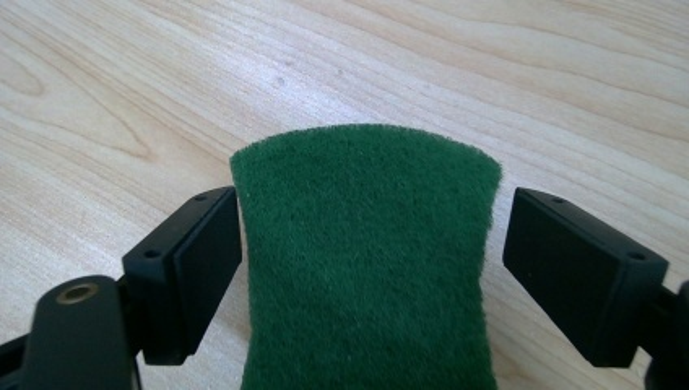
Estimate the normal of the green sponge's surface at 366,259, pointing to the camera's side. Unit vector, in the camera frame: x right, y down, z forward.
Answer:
[0.03, -0.26, -0.96]
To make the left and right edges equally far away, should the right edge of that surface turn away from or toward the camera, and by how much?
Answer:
turn it toward the camera by 5°
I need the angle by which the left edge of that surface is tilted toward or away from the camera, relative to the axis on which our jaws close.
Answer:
toward the camera by 1°
